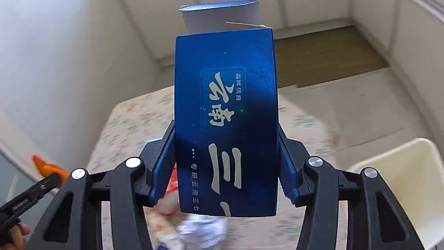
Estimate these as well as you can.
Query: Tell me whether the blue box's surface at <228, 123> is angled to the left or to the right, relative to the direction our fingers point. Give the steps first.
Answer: Normal (right, down, forward): (-0.22, 0.07, -0.97)
Fingers: (0.01, -0.49, 0.87)
Result: To the left.
